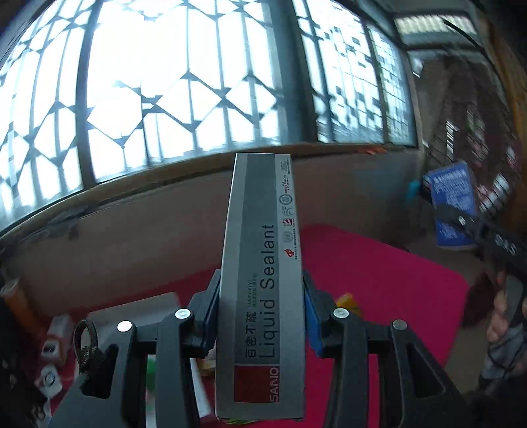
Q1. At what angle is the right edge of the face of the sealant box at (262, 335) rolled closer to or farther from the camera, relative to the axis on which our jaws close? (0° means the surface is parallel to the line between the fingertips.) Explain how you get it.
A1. Normal (right, down, forward): [0.01, -0.65, -0.76]
Line between the fingertips: [1.00, 0.01, 0.02]
Result: 0°.

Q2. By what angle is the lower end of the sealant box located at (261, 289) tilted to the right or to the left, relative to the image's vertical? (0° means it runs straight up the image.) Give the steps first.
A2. Ends: lower (258, 421); upper (263, 153)
Result: 1° to the left.

